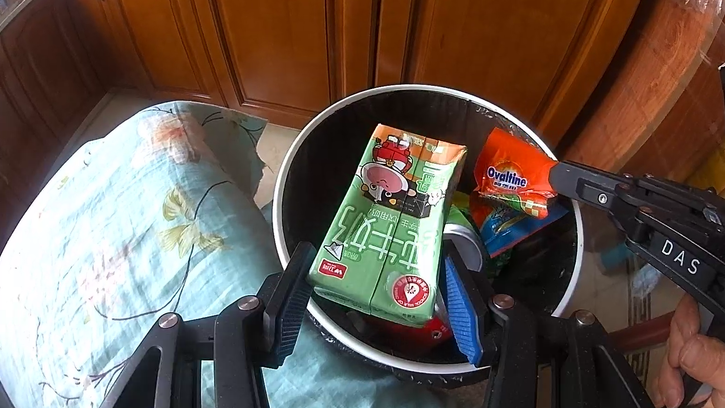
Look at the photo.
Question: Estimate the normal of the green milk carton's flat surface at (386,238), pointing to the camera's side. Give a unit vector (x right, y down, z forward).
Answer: [-0.03, -0.54, -0.84]

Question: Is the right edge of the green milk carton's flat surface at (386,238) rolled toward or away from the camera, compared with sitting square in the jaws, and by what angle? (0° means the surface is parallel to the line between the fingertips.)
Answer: 1 degree toward.

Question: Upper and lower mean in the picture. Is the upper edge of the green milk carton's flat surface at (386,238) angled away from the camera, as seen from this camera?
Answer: Yep.

